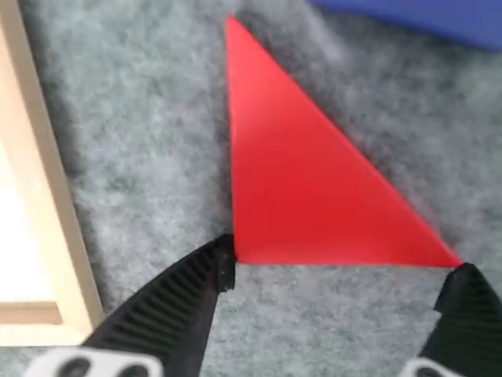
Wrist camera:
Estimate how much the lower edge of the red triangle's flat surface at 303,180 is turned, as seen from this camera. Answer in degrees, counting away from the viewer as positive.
23

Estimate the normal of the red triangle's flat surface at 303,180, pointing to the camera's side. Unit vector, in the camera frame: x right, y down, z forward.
[-0.07, 0.41, -0.91]

